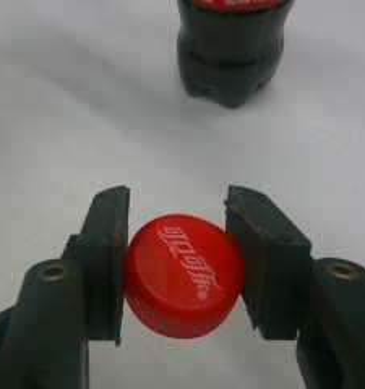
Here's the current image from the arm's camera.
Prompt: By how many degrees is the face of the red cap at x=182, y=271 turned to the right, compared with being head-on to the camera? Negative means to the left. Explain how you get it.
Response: Normal (right, down, forward): [0.12, -0.61, -0.78]
Result: 8

